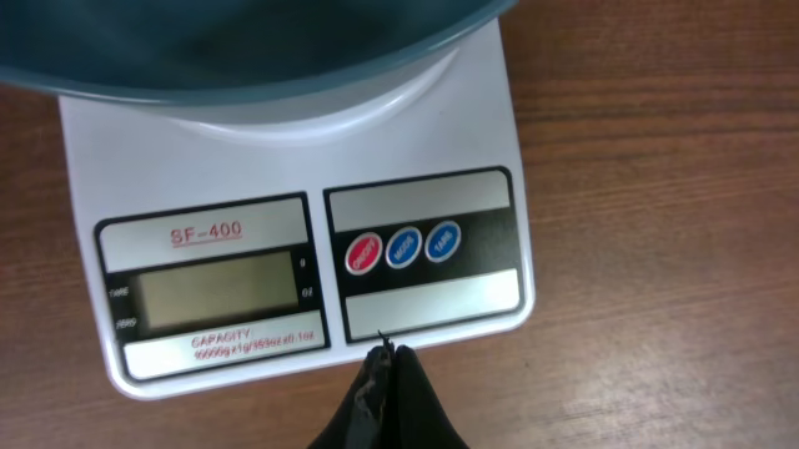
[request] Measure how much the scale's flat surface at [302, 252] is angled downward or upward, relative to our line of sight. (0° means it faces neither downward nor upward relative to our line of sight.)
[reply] 7 deg down
